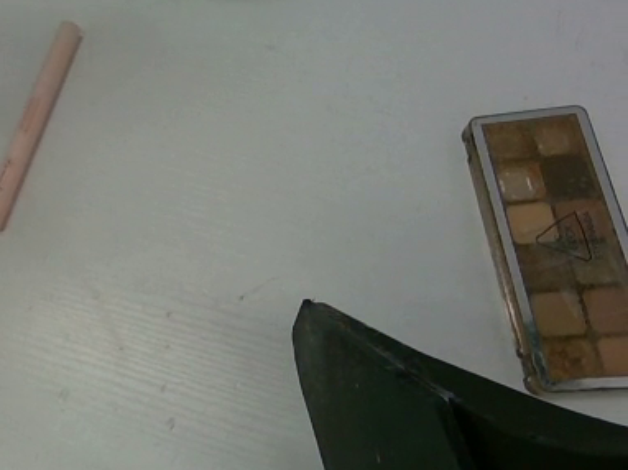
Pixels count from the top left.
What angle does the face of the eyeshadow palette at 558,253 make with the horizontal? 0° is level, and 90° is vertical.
1 degree

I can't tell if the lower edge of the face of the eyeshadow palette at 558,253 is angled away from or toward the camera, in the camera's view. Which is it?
Toward

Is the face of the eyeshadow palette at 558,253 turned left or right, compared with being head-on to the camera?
Right

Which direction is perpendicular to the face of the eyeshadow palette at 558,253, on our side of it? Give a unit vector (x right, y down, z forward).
[0.12, -0.32, -0.94]

